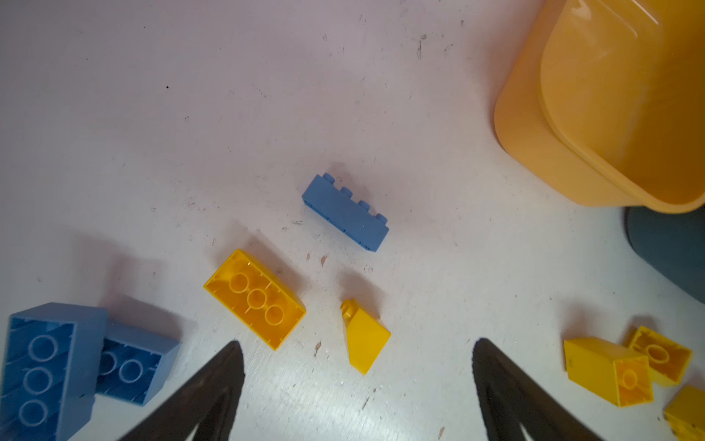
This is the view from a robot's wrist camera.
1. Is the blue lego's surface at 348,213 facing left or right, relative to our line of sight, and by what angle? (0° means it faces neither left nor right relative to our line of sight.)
7° right
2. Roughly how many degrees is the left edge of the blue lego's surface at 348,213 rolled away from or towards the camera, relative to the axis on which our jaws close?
8° towards the camera
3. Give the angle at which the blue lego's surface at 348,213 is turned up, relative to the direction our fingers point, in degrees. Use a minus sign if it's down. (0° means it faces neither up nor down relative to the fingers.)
30
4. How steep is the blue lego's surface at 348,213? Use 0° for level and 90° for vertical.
1°
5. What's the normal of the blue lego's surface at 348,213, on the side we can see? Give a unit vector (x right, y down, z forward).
(0.13, -0.05, -0.99)
